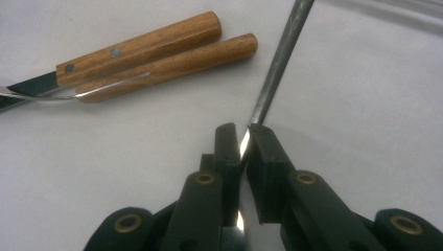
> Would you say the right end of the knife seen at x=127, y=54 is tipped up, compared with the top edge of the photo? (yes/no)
yes
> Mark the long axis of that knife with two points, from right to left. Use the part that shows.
x=219, y=23 and x=12, y=93
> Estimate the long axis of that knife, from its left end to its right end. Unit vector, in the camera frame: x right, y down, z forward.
(0.95, -0.31, -0.02)
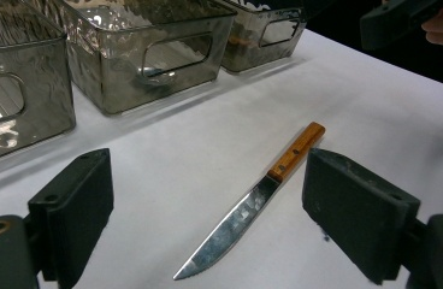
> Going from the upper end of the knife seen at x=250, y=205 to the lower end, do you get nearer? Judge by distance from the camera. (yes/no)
yes
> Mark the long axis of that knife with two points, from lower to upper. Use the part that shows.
x=180, y=285 and x=320, y=124
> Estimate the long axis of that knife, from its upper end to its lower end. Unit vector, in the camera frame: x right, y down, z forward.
(-0.60, 0.49, -0.64)
